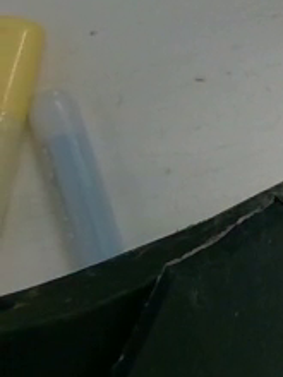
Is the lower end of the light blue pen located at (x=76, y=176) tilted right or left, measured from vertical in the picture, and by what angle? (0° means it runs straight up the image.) 19° right.
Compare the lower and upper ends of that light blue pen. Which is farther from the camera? Upper.
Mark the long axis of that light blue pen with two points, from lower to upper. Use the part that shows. (x=106, y=259) and (x=46, y=91)
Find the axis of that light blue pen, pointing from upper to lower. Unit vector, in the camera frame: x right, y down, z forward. x=0.31, y=0.91, z=-0.27
